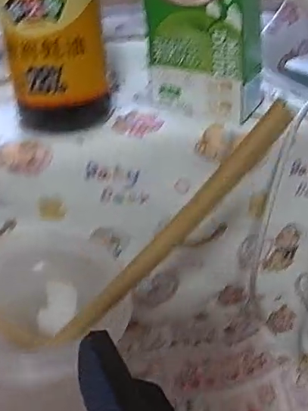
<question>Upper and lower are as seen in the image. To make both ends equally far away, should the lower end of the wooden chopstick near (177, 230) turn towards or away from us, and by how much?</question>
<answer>turn it towards us by 26 degrees</answer>
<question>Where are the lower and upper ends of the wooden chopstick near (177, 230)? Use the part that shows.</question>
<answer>(56, 345) and (288, 106)</answer>
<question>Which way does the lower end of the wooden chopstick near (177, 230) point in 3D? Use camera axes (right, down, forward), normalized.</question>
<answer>x=-0.63, y=0.67, z=0.39</answer>
